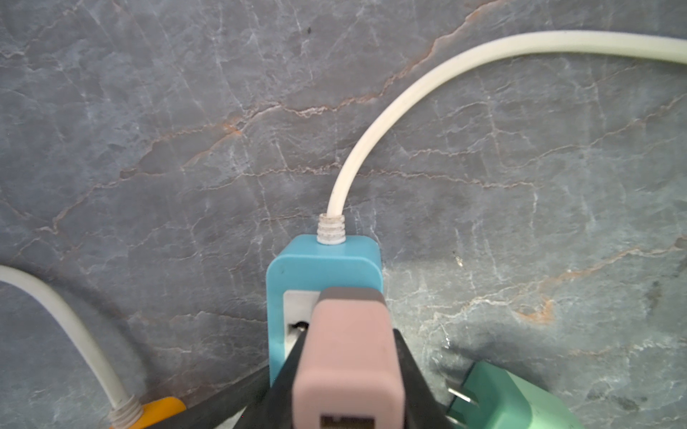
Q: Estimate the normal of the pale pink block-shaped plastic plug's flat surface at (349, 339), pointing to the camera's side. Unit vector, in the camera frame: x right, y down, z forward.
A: [0.02, -0.99, -0.17]
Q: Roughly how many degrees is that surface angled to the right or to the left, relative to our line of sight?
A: 3° to the right.
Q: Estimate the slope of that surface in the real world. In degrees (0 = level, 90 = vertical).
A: 90°.
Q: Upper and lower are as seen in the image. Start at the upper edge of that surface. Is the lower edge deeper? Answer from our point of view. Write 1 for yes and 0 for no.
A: 0
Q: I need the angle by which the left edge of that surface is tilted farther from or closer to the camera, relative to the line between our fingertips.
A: 1° closer to the camera.
